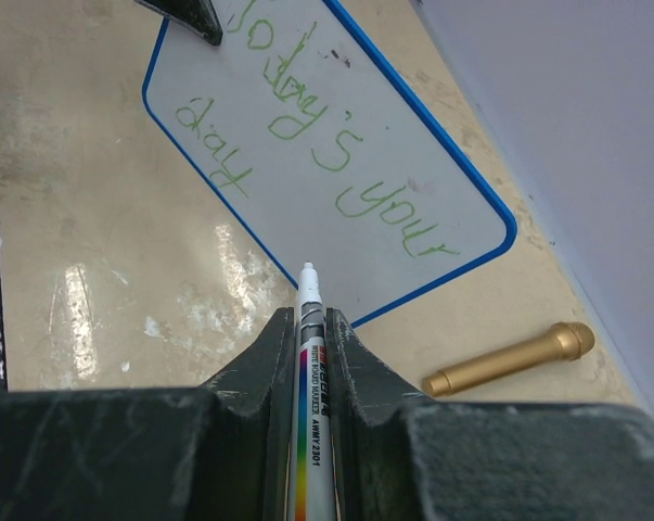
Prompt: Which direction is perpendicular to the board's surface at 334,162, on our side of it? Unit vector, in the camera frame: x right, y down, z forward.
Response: x=-0.53, y=0.49, z=-0.69

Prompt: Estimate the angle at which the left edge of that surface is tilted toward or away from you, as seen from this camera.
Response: Away by 33°.

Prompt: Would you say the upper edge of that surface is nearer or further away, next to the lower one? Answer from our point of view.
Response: Nearer.

